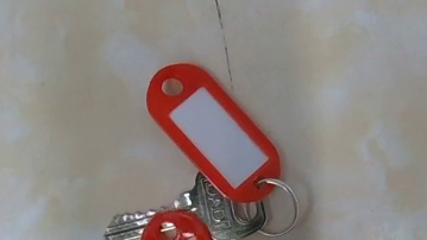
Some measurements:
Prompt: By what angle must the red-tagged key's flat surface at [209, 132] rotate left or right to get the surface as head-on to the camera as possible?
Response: turn it 2 deg right

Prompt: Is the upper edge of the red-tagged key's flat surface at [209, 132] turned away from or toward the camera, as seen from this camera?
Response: away

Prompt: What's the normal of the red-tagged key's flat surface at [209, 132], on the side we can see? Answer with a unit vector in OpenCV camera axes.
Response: x=-0.02, y=-0.32, z=-0.95

